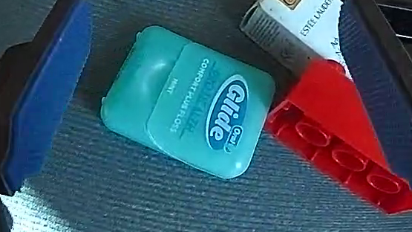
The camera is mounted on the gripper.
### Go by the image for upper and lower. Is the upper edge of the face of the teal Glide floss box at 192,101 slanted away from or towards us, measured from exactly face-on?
away

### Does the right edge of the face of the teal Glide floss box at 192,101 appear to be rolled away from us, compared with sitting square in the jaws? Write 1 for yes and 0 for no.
1

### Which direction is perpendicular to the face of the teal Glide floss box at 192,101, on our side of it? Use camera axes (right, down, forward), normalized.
[0.19, -0.22, -0.96]

